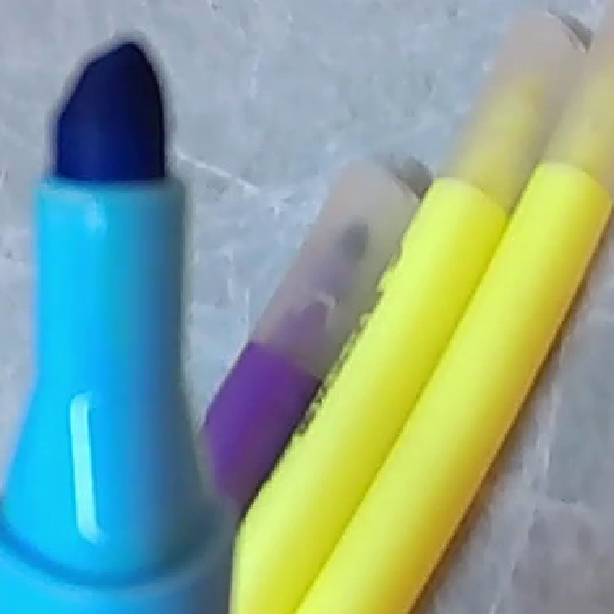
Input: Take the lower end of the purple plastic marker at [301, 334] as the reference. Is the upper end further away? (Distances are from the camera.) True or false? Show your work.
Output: Ends: upper [391, 172]; lower [207, 493]
Axis, lower to upper (right, down, forward): (0.46, -0.81, 0.37)
Result: true
